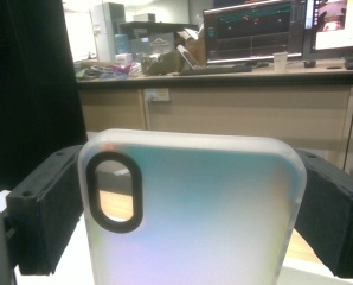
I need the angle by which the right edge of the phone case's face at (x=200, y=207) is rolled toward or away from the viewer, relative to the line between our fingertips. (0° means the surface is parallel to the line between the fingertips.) 4 degrees toward the viewer.
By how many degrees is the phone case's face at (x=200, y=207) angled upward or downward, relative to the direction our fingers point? 4 degrees downward.
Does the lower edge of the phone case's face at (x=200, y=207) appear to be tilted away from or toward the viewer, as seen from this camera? Away from the viewer.
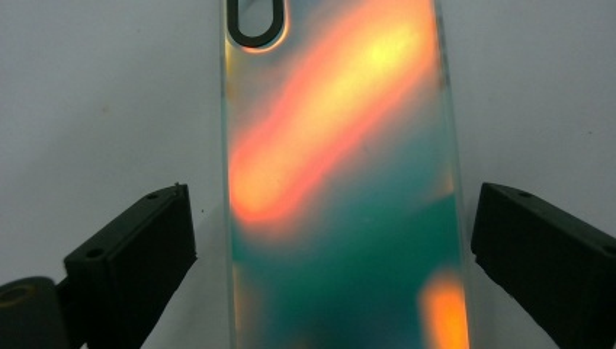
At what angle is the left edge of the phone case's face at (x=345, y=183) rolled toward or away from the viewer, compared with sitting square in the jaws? 6 degrees away from the viewer.
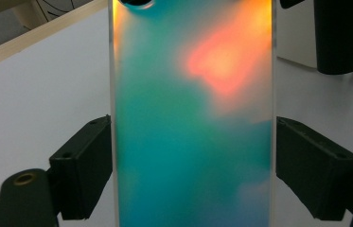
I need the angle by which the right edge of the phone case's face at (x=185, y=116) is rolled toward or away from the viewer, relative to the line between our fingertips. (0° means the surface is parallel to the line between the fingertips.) 1 degree away from the viewer.
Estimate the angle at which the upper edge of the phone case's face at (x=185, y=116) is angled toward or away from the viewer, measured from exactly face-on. 0 degrees.
